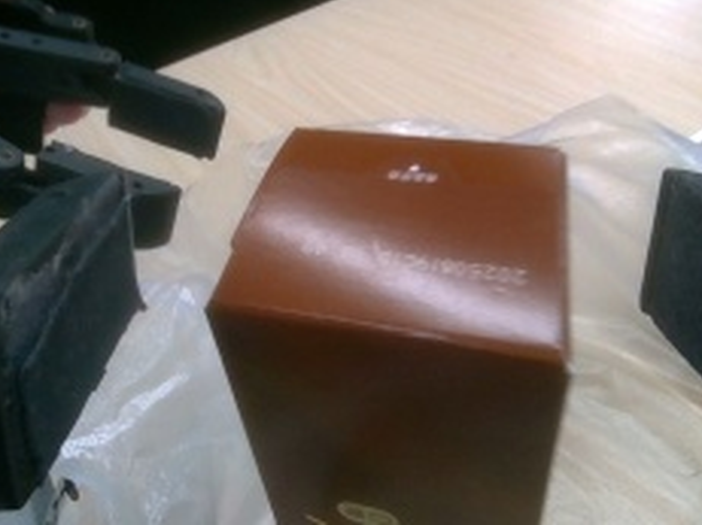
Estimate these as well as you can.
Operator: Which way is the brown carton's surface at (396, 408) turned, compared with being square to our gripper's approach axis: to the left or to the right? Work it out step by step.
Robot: Normal (right, down, forward): (-0.25, 0.69, -0.68)
Fingers: (-0.04, -0.45, 0.89)
Result: Left
